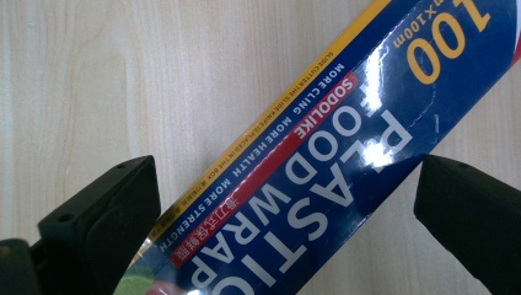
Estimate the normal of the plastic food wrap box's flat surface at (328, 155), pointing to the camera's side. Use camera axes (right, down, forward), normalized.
[0.08, 0.01, -1.00]
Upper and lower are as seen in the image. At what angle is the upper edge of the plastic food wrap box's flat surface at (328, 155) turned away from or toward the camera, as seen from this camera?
Toward by 2°.
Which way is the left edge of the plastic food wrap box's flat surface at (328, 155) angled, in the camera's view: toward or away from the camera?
Toward.
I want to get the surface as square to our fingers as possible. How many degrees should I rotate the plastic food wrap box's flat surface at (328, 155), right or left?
Turn it left by 5°.
